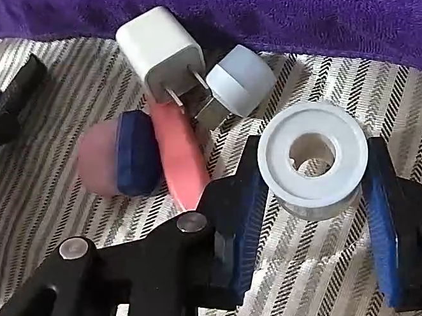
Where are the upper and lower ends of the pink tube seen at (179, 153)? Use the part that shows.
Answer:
(164, 96) and (196, 208)
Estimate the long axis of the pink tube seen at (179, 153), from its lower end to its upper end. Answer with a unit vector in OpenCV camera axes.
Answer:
[-0.29, -0.90, 0.32]
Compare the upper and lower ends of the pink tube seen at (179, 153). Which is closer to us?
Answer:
Lower.
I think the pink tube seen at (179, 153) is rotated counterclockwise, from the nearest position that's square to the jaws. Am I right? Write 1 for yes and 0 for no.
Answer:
1
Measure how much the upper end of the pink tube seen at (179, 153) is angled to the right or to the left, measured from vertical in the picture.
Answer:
16 deg left.
